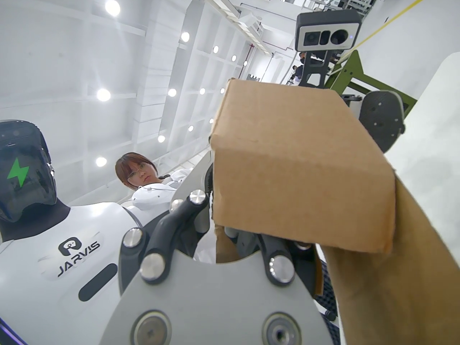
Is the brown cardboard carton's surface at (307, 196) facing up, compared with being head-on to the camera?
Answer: No
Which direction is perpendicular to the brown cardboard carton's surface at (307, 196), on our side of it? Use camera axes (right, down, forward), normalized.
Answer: (-0.14, 0.23, -0.96)
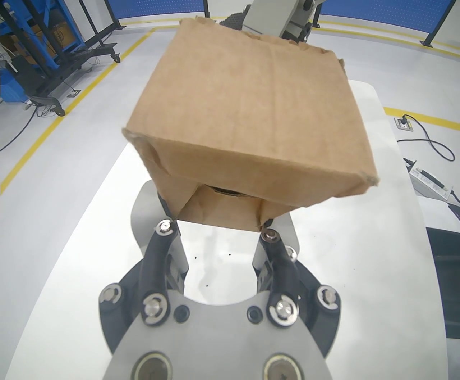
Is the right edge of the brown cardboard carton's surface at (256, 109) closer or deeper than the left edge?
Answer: Deeper
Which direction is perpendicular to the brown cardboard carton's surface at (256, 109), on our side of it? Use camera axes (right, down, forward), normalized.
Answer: (0.14, -0.44, -0.89)
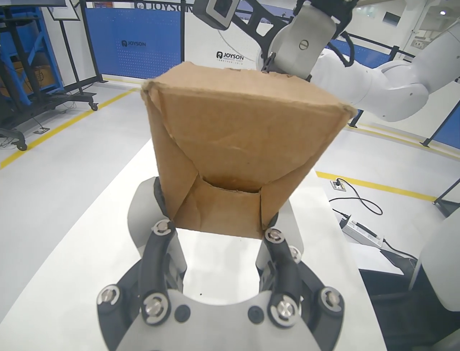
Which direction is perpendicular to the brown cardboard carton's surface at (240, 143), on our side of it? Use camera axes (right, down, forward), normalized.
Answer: (-0.05, 0.61, -0.79)
